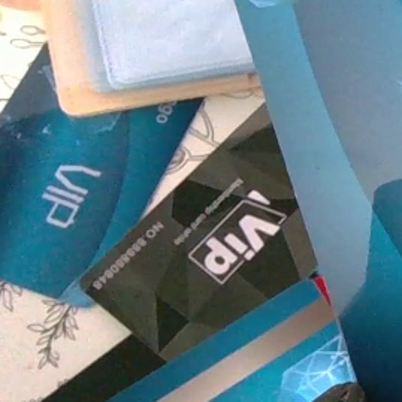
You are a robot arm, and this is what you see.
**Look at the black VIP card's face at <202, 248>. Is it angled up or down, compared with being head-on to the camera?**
up

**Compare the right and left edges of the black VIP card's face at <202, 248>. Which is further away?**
left

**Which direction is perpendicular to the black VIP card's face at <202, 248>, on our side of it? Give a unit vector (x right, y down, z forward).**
[-0.29, -0.22, -0.93]

